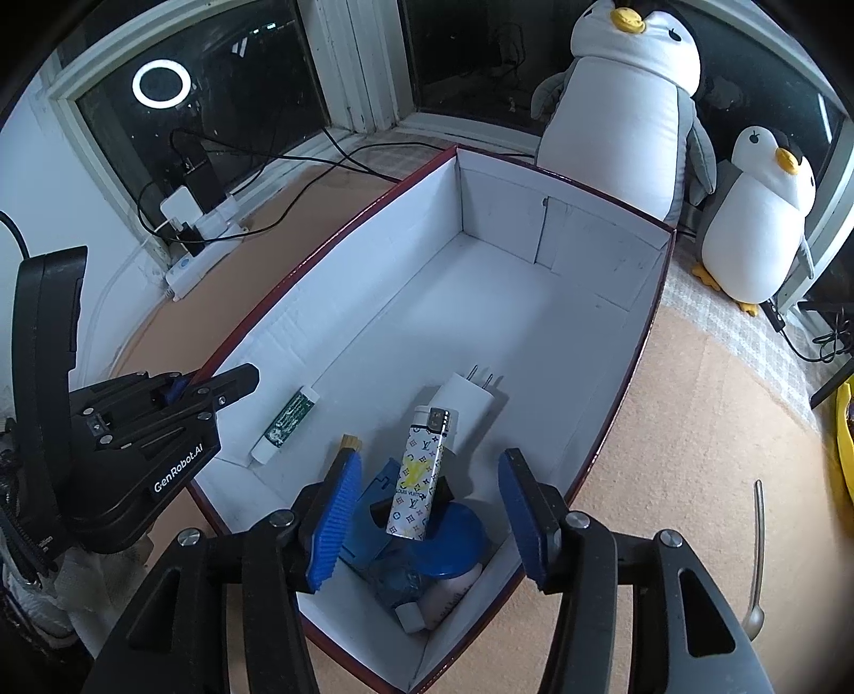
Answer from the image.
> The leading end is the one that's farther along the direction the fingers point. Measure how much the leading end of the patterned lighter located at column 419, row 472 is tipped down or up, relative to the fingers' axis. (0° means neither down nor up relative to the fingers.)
49° up
